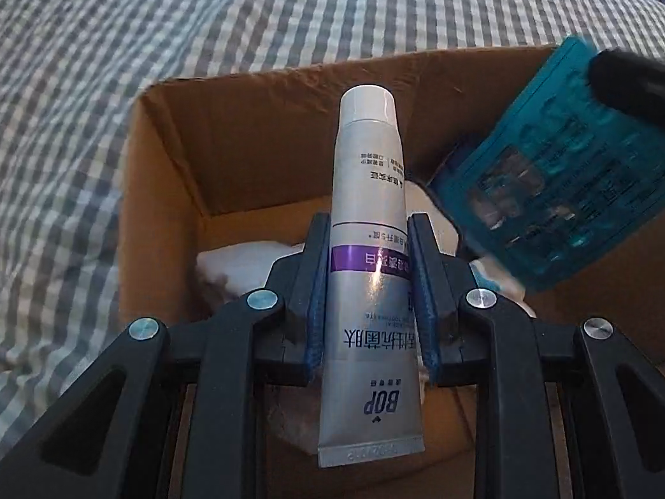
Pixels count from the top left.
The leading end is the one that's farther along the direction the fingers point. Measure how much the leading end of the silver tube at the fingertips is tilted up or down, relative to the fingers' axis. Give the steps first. Ends: upper (x=366, y=84); lower (x=374, y=467)
Axis, lower to upper (right, down, forward): (0.02, -0.95, 0.32)
Fingers: (0.07, -0.55, 0.83)
Result: 38 degrees up
